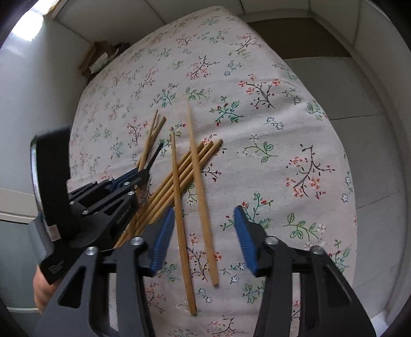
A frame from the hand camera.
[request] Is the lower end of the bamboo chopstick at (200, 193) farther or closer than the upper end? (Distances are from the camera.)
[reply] Closer
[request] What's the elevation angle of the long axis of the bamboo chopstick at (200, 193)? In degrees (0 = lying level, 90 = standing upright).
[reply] 1 degree
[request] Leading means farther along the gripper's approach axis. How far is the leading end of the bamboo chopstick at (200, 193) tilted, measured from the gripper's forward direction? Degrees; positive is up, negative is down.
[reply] 59
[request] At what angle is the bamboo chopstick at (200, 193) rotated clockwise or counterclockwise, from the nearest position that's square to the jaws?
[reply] 11 degrees counterclockwise
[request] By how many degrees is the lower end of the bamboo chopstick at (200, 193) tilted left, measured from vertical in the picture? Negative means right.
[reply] -9
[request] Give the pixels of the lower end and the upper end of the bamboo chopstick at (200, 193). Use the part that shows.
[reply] (216, 285) and (186, 100)
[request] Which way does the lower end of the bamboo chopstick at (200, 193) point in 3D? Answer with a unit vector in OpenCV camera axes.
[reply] (0.16, 0.94, -0.29)
